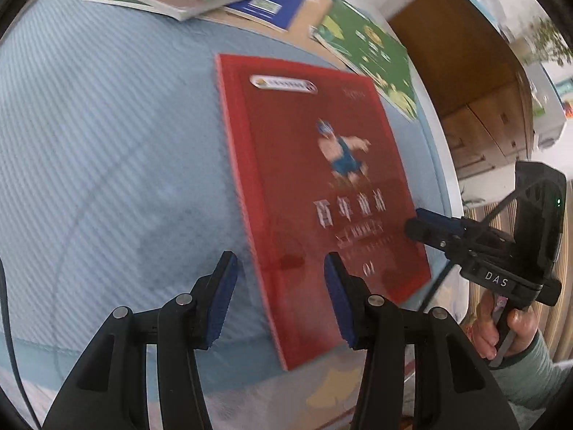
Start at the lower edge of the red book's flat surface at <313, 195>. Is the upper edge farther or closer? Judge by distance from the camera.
Farther
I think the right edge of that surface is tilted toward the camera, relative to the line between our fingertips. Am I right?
No
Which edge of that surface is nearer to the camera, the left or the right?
Left
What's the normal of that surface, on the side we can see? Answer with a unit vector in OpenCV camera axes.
x=0.44, y=-0.13, z=-0.89
